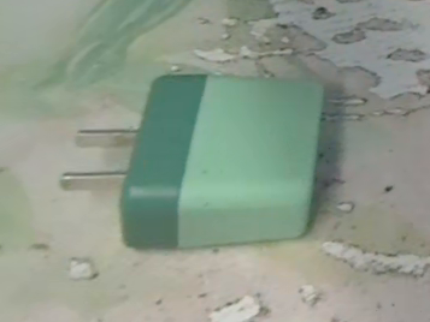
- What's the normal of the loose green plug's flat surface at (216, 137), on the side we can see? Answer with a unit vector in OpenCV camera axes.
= x=-0.05, y=-0.54, z=-0.84
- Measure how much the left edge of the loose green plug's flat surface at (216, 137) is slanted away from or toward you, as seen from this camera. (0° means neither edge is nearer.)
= 3° away
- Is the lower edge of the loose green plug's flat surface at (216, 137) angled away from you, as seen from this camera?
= No
